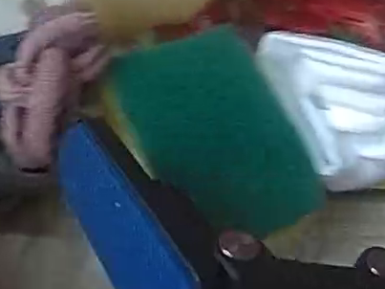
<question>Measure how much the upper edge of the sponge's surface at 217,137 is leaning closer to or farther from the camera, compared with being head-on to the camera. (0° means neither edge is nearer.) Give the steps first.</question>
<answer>Normal (right, down, forward): (0.27, -0.46, -0.84)
Result: 30 deg farther from the camera</answer>
